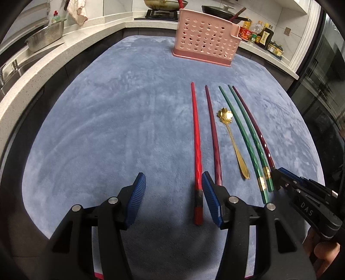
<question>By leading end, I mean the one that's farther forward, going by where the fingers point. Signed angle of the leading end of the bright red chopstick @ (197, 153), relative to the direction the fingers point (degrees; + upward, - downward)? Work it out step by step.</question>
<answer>Ends: upper (192, 82); lower (198, 225)
Axis, lower to upper (right, down, forward): (0.06, -0.84, 0.54)
Fingers: (-0.01, -0.27, 0.96)
Result: 42</answer>
